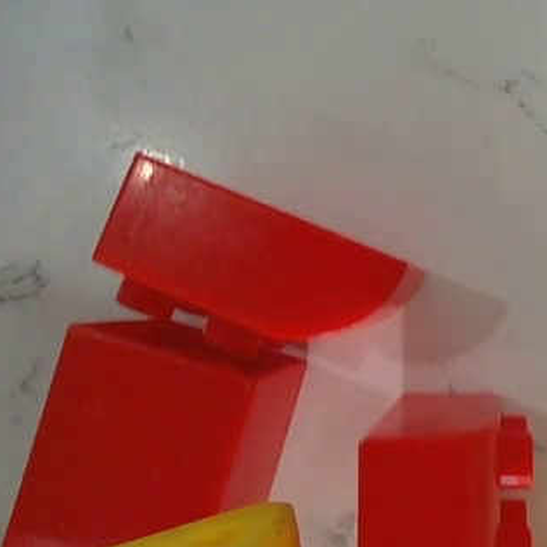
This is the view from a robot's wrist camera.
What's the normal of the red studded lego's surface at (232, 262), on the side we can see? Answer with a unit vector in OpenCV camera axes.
(-0.31, -0.03, -0.95)
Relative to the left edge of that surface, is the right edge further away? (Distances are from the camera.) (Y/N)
N
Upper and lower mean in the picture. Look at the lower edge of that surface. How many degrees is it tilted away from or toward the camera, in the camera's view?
3° toward the camera
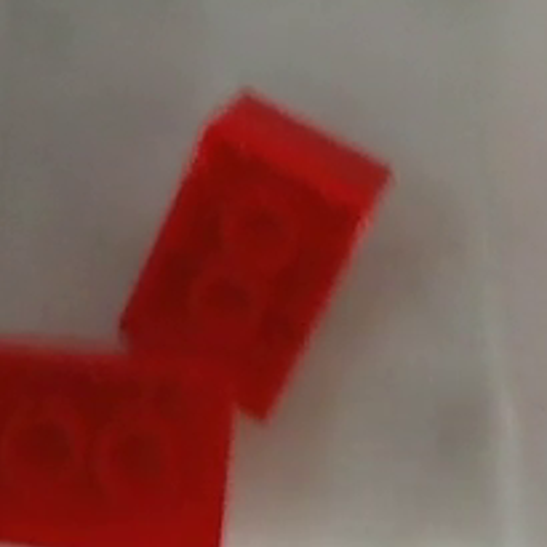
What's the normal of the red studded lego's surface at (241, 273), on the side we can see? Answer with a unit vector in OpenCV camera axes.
(-0.15, 0.00, -0.99)
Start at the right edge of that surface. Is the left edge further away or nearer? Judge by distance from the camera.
further away
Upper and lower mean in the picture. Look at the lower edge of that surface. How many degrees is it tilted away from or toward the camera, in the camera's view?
0°
